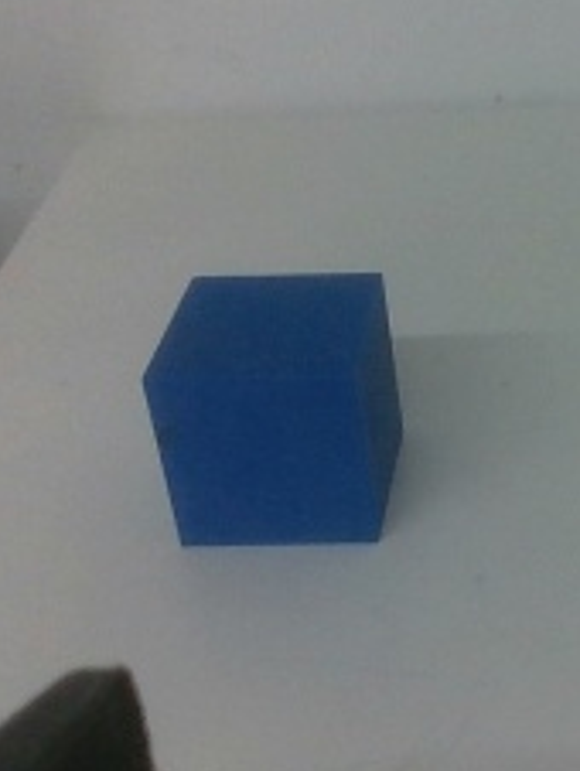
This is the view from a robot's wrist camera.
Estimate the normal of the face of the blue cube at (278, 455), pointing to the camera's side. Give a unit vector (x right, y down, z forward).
x=-0.13, y=0.57, z=-0.81
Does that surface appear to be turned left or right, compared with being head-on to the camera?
Left
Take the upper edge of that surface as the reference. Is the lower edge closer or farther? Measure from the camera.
Farther
